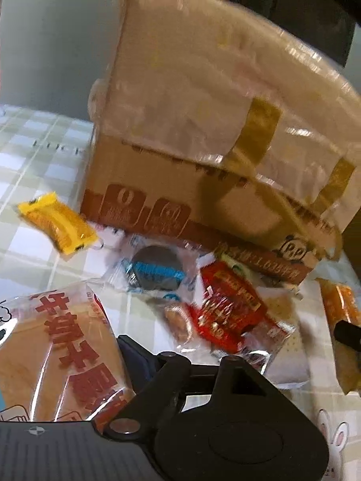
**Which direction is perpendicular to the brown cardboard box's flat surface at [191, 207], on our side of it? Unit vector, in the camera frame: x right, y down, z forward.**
[0.10, 0.68, -0.73]

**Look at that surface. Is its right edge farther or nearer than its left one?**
farther

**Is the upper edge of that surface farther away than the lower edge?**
no

